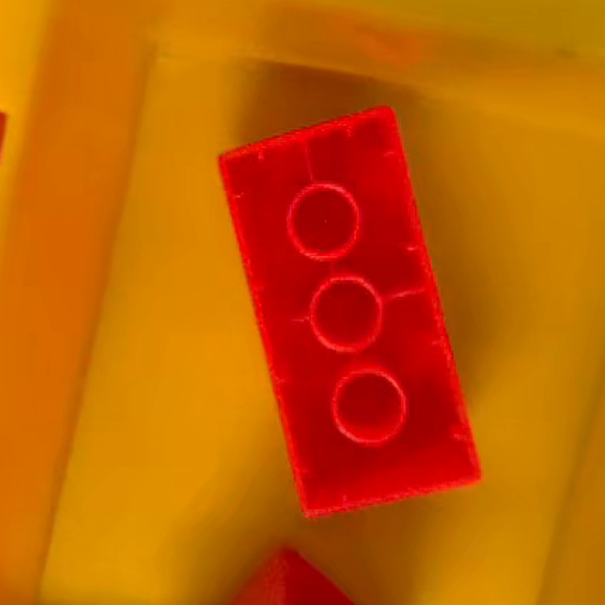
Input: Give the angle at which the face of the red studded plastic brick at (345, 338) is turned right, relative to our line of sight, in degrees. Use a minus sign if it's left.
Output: 6
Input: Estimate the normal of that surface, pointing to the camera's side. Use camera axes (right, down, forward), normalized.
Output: [0.06, -0.02, -1.00]
